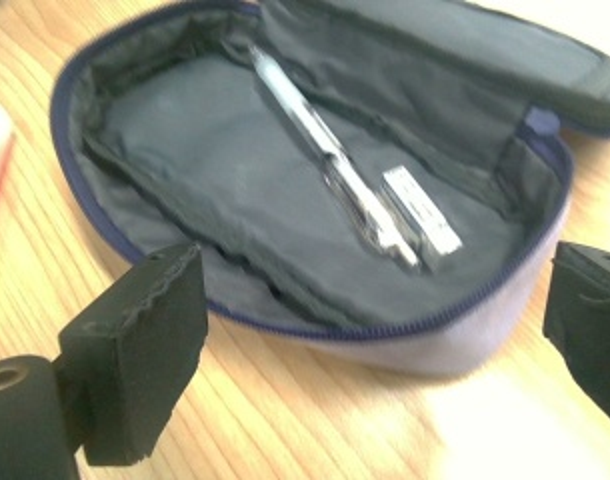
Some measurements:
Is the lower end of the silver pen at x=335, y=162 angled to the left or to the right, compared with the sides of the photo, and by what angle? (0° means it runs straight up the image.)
to the right by 34°
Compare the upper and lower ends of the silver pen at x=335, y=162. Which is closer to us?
the lower end
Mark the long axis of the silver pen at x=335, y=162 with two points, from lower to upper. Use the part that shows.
x=409, y=271 and x=254, y=44
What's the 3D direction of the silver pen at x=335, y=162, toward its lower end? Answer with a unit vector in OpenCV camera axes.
(0.45, 0.78, -0.44)
